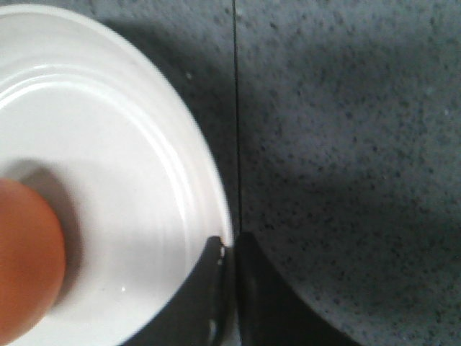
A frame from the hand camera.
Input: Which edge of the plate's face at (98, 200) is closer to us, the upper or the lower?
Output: upper
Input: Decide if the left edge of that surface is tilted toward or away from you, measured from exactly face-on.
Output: away
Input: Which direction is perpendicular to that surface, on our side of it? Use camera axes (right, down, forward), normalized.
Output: [-0.21, 0.08, -0.97]
